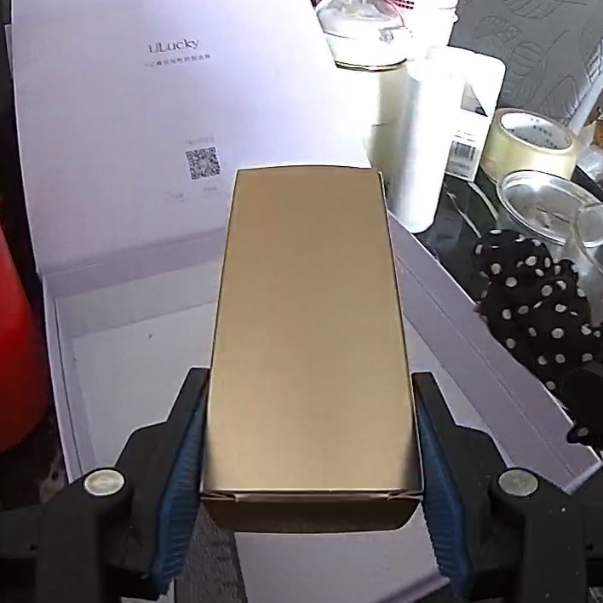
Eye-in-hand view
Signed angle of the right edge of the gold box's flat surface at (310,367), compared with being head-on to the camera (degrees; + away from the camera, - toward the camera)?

2

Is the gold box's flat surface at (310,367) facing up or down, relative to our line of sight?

up

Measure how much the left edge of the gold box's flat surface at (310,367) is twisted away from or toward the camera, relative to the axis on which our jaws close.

toward the camera by 1°

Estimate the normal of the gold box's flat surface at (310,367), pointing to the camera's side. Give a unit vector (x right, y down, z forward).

(0.02, -0.58, -0.82)

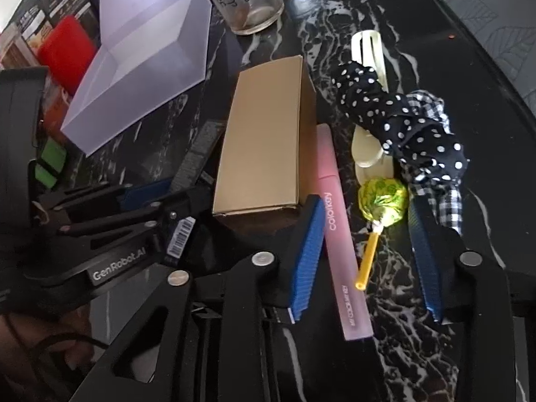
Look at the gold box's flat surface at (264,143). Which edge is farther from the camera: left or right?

the left edge

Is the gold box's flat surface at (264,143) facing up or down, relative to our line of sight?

up

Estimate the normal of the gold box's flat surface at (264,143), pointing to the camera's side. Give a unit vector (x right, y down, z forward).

(-0.44, -0.38, -0.81)

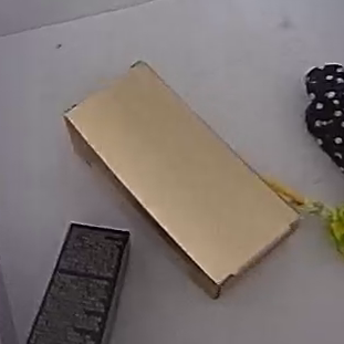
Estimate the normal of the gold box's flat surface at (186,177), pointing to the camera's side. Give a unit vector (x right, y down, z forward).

(0.02, -0.36, -0.93)

